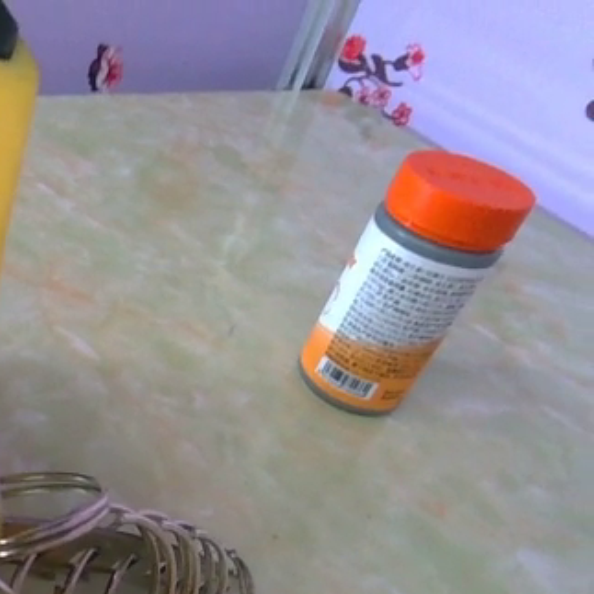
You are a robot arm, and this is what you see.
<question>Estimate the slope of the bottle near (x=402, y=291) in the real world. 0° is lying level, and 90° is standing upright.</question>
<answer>88 degrees</answer>
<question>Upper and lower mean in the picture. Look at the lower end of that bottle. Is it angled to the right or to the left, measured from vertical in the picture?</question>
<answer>left</answer>
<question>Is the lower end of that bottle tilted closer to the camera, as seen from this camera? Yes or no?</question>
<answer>no</answer>
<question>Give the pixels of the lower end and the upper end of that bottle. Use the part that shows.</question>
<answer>(x=330, y=403) and (x=484, y=163)</answer>
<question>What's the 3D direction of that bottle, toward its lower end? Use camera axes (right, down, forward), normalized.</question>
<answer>x=-0.38, y=0.80, z=0.46</answer>
